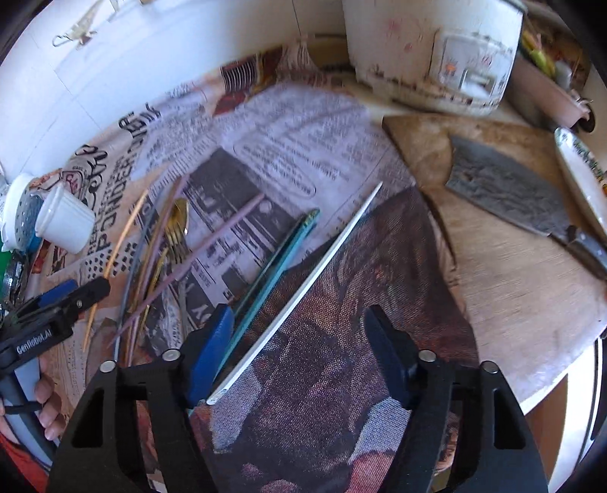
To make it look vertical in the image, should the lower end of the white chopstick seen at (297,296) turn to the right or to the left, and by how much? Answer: turn it to the right by 38°
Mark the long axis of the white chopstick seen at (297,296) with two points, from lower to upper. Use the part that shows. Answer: (208,405) and (381,182)
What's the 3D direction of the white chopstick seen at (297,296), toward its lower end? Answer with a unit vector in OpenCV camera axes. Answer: [-0.60, 0.76, -0.23]
